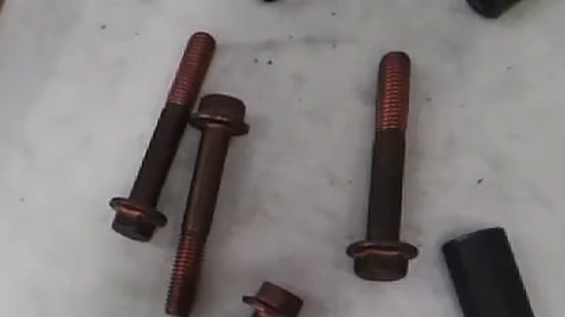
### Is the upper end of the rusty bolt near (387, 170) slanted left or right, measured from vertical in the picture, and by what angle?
Right by 5°

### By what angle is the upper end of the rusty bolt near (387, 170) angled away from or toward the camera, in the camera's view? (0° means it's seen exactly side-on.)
Away from the camera by 23°

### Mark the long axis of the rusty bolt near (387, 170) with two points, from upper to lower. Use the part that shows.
(397, 52) and (378, 280)

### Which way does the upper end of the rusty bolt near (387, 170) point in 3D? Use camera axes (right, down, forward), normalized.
x=0.08, y=-0.92, z=0.39

